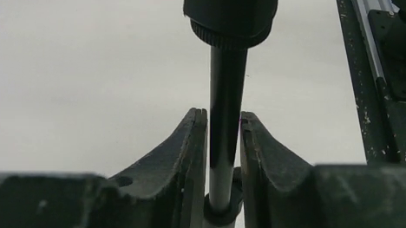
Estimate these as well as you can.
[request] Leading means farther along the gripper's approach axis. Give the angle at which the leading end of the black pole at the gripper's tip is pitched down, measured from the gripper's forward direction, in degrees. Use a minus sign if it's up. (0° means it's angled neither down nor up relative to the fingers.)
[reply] -73
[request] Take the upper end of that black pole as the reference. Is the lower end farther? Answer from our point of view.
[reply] yep
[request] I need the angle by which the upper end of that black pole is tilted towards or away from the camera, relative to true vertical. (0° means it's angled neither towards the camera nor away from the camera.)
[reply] away by 12 degrees
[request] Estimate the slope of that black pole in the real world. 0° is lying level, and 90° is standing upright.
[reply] 77 degrees
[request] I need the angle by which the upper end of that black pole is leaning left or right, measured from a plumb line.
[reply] left by 3 degrees
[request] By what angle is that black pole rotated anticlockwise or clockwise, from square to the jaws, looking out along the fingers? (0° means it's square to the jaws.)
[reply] clockwise by 3 degrees
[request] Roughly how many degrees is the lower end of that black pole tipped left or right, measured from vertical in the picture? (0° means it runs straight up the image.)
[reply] left by 4 degrees
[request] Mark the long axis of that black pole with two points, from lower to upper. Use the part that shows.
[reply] [219, 213] and [229, 48]
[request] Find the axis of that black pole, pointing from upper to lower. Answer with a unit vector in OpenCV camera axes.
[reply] x=-0.01, y=0.77, z=0.64
